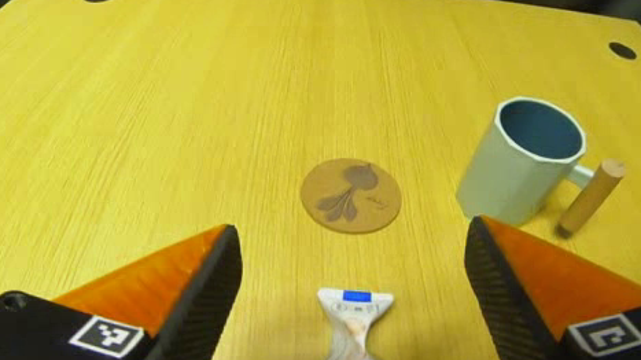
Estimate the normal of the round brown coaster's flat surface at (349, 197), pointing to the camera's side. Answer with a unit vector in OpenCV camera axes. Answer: x=0.11, y=-0.57, z=-0.81
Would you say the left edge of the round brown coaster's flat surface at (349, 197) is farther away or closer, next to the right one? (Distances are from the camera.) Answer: Closer.
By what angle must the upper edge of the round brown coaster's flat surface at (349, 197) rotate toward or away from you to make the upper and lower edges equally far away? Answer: Turn it toward me by 33 deg.
